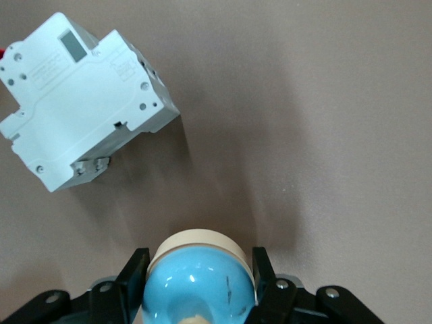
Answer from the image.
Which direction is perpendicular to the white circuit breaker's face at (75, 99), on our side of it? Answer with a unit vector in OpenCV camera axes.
x=-0.08, y=0.08, z=-0.99
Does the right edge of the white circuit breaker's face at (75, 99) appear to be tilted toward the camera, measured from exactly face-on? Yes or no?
yes
